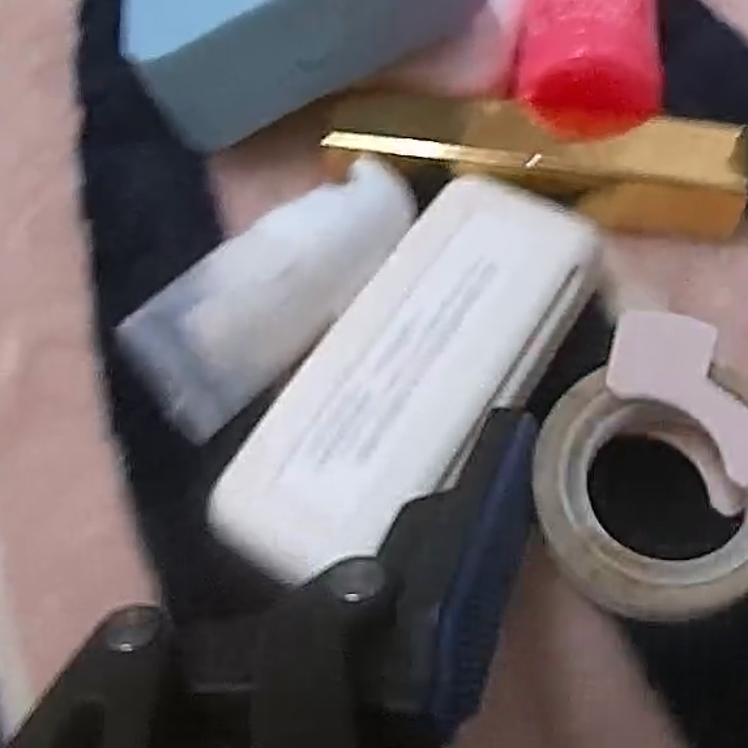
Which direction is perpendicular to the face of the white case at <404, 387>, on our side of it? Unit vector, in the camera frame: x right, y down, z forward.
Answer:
(-0.12, -0.47, -0.88)
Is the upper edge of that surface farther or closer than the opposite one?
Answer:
farther
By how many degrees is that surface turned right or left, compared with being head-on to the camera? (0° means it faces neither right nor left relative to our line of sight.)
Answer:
6° left
